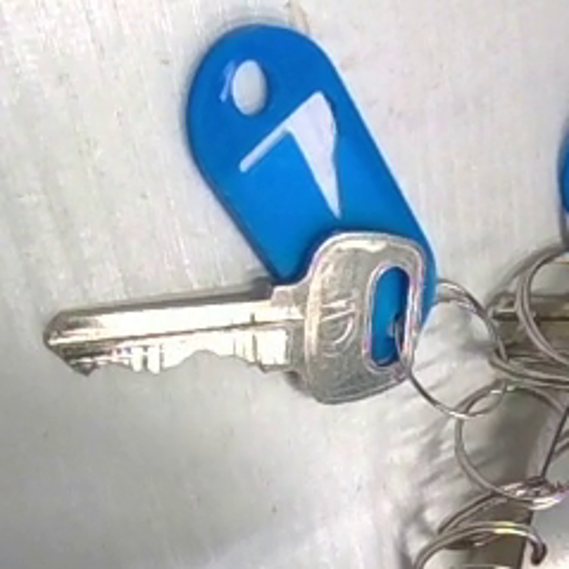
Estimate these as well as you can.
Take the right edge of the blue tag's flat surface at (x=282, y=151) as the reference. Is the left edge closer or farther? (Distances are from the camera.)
closer

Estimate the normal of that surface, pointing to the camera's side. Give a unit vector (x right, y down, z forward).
x=0.47, y=0.20, z=-0.86

